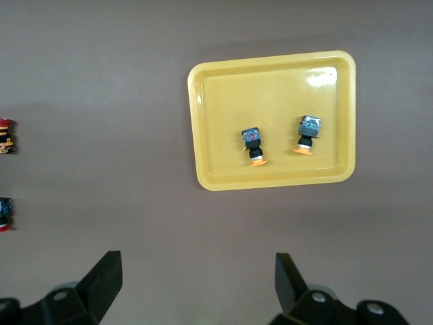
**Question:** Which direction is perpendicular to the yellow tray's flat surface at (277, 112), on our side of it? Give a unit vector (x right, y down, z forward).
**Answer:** [-0.05, 0.17, -0.98]

